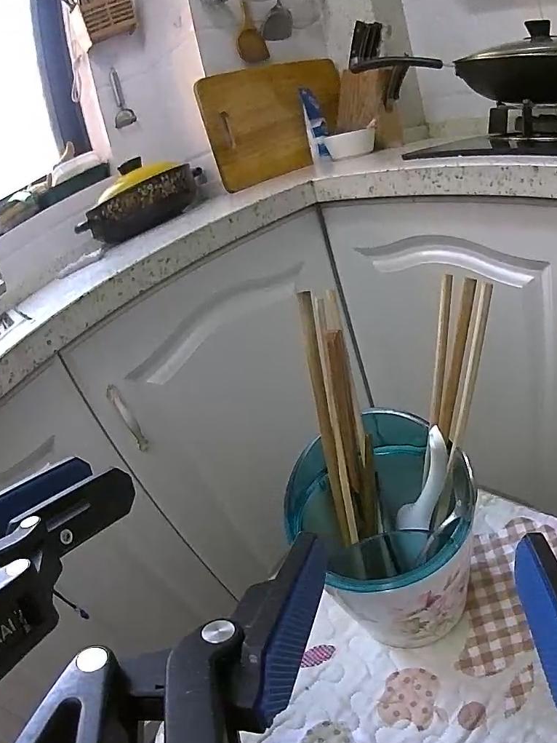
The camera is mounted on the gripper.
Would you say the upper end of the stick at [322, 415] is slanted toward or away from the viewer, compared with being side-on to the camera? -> Toward.
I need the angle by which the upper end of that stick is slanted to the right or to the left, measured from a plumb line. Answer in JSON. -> {"direction": "right", "degrees": 11}
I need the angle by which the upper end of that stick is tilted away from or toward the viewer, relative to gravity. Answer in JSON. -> {"direction": "away", "degrees": 21}
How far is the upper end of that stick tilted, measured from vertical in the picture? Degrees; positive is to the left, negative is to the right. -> 10
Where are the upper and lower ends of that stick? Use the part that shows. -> [304, 290] and [345, 538]
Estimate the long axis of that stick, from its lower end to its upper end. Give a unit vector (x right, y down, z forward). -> [-0.17, -0.98, -0.12]
